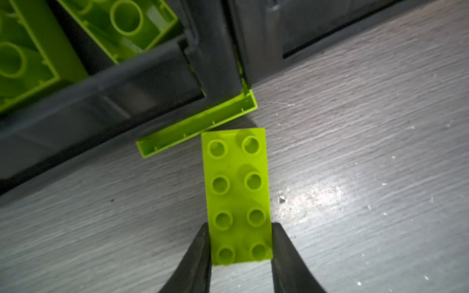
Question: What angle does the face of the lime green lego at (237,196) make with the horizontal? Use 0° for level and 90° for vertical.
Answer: 6°

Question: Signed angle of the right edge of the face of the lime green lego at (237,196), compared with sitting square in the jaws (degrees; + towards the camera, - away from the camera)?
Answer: -1

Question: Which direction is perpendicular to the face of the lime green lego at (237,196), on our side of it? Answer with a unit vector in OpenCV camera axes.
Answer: [-0.01, 0.06, -1.00]

